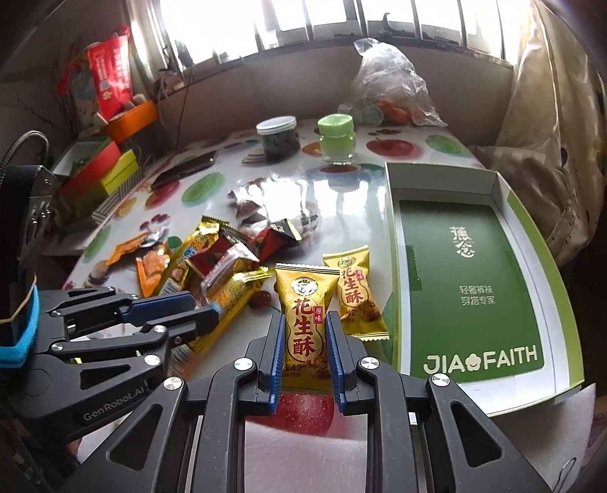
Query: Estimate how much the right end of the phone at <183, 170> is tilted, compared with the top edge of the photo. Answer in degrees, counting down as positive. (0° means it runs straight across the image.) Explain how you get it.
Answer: Ends: right <217, 156>; left <149, 186>
Result: -24
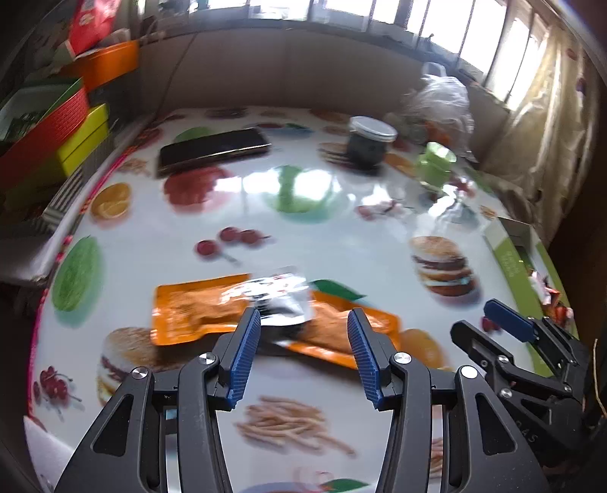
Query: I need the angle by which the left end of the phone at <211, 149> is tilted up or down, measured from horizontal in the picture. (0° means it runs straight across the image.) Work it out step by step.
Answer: Ends: left <155, 166>; right <269, 137>
Result: Down by 14°.
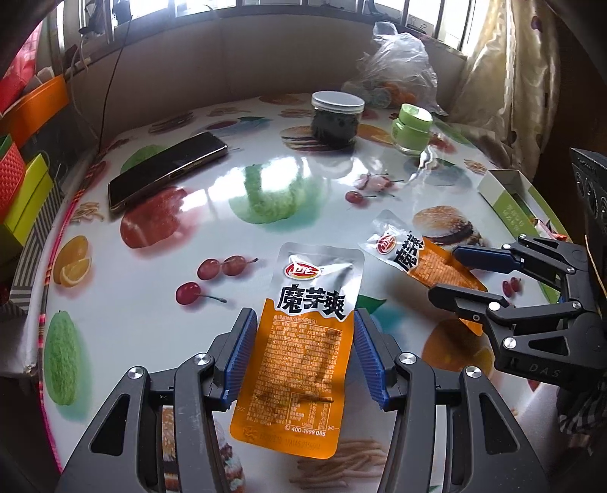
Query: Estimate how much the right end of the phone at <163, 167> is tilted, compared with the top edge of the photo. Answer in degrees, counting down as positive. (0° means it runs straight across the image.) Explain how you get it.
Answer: Ends: right <224, 138>; left <106, 203>
Result: -29
